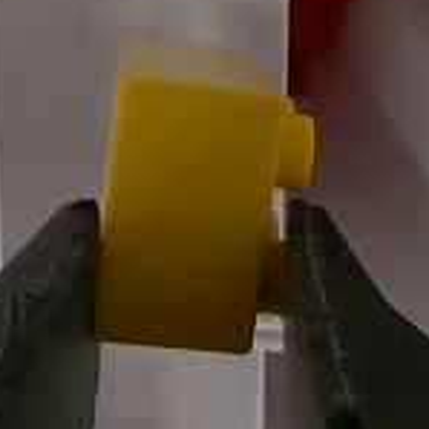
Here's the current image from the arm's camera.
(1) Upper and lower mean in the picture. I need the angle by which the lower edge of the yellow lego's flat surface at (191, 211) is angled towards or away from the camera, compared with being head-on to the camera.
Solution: 13 deg away
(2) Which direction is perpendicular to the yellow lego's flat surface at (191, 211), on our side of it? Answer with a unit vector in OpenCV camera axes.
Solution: x=0.01, y=0.24, z=-0.97
